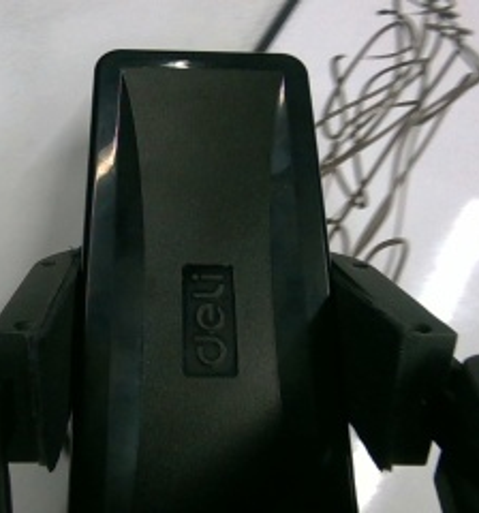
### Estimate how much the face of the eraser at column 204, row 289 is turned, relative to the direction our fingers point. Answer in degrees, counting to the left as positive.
-2

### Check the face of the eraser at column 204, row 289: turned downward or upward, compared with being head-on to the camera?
Up.

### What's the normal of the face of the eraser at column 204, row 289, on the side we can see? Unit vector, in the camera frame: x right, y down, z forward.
[0.19, -0.30, -0.93]

